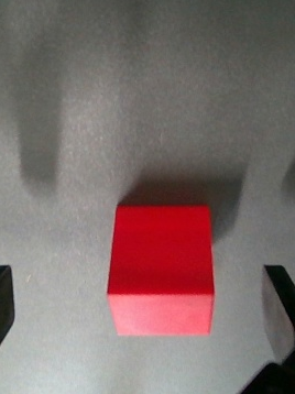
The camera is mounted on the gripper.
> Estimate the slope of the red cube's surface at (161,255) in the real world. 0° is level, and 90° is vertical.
89°
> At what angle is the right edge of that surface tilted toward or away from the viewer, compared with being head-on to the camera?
toward by 2°
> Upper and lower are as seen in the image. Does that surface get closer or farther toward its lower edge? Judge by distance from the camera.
closer
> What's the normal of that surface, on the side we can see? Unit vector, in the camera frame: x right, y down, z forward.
x=-0.05, y=-0.66, z=-0.75
